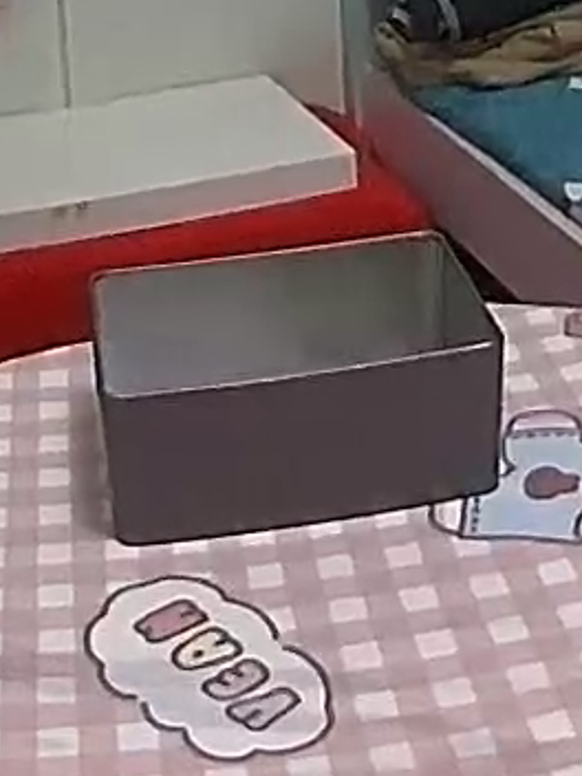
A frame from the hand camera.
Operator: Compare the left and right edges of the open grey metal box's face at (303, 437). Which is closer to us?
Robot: the left edge
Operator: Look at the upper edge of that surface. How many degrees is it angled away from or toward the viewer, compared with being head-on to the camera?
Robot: 34 deg toward the viewer
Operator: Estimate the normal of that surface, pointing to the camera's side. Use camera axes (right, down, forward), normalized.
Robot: x=0.18, y=0.52, z=-0.83
